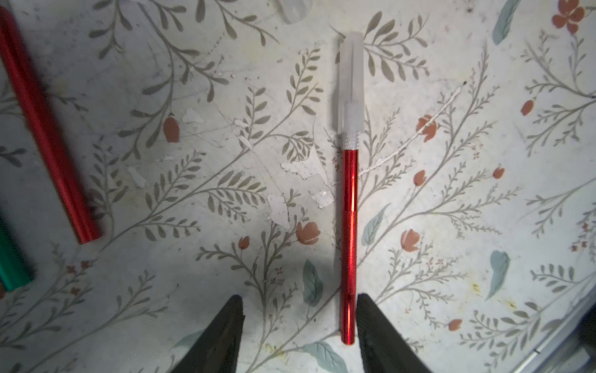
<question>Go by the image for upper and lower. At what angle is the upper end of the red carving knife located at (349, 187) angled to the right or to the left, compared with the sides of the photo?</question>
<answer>1 deg to the right</answer>
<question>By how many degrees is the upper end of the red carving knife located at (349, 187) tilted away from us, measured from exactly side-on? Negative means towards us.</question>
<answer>-9</answer>
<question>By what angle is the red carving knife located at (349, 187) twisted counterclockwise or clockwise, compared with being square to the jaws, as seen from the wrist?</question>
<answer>0 deg</answer>
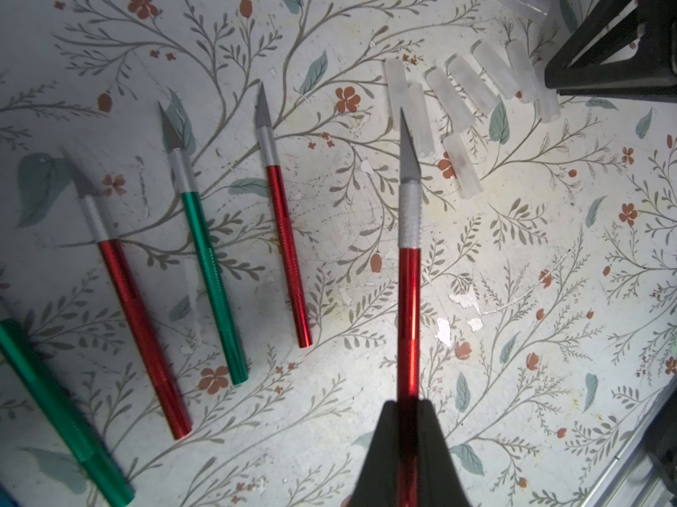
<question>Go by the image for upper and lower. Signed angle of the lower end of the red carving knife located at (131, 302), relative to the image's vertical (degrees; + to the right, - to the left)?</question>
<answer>22</answer>
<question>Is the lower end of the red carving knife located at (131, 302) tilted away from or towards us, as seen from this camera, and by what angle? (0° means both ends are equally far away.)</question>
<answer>4 deg towards us</answer>
